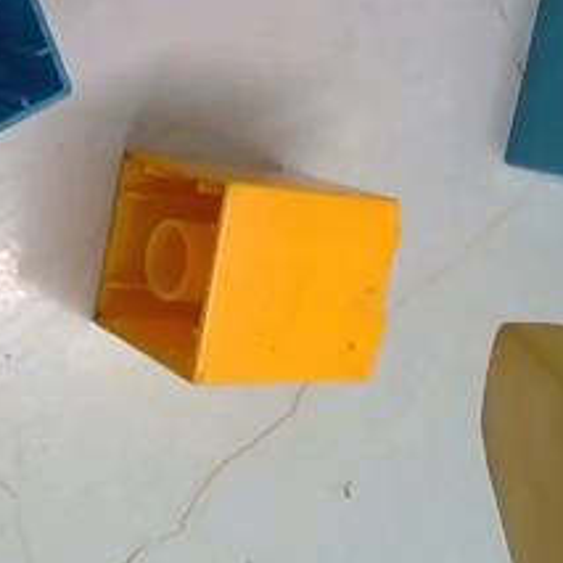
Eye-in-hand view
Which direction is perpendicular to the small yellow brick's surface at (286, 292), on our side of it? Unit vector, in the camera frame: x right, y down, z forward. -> (0.62, 0.26, -0.74)
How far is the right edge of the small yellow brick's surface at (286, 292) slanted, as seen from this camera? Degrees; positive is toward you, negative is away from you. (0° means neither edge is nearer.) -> -40
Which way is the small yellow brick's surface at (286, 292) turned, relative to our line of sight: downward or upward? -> Downward
